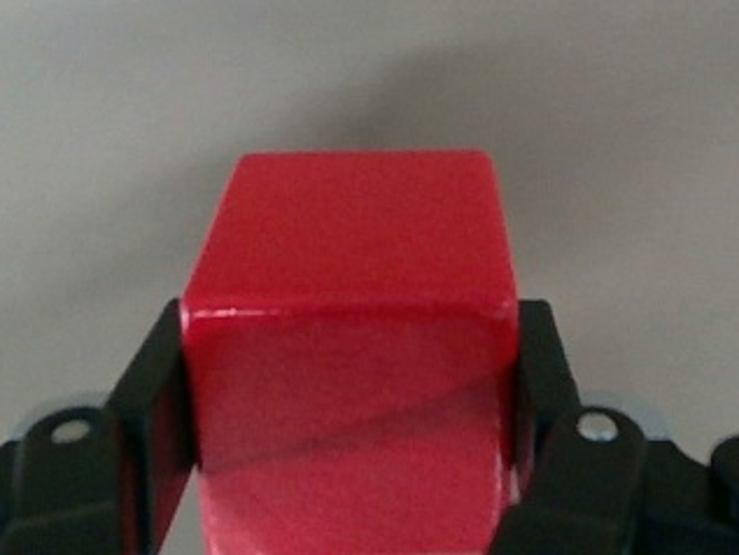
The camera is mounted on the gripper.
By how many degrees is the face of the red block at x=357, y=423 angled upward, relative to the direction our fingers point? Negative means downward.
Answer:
-8
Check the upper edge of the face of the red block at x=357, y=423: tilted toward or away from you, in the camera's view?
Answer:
Toward.
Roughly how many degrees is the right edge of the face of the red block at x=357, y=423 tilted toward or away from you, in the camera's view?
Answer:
Toward by 3°.
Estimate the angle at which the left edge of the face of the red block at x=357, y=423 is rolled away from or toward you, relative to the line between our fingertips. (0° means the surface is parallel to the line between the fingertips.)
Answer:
Toward by 1°.
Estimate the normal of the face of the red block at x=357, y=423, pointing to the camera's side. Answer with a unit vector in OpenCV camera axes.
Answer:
(-0.03, 0.49, -0.87)
